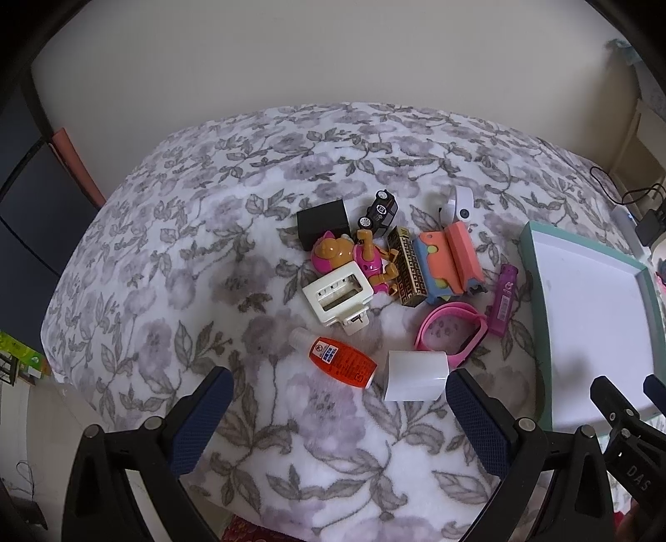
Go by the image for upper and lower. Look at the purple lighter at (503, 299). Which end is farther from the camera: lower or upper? upper
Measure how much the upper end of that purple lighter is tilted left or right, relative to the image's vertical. right by 13 deg
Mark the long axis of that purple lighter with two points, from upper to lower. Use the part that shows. (510, 264) and (494, 335)
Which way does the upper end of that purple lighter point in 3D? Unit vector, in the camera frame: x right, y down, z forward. (0.51, -0.76, 0.41)
